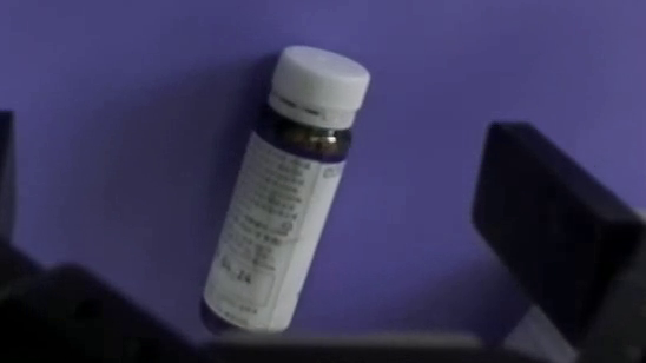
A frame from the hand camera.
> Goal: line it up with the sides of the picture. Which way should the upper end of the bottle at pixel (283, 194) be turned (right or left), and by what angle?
Turn it 18 degrees left
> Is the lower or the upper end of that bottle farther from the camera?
Lower
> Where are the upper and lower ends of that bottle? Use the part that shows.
(330, 52) and (235, 341)
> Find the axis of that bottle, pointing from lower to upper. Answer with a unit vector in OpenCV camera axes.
x=0.31, y=-0.89, z=-0.34
